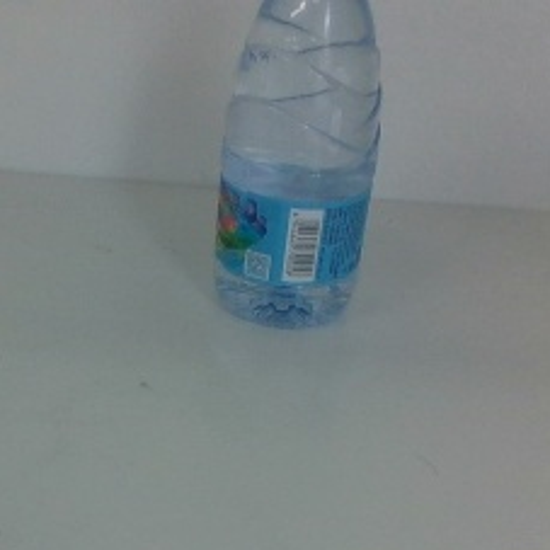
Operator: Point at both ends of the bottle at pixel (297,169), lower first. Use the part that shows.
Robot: (284,326) and (311,0)
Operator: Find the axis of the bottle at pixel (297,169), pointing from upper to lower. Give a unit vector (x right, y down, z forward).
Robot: [-0.06, 0.96, 0.28]
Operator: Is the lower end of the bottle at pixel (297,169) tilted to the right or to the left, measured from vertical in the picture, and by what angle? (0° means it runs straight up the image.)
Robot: To the left by 5 degrees
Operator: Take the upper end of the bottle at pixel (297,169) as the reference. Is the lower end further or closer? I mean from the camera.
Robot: Further
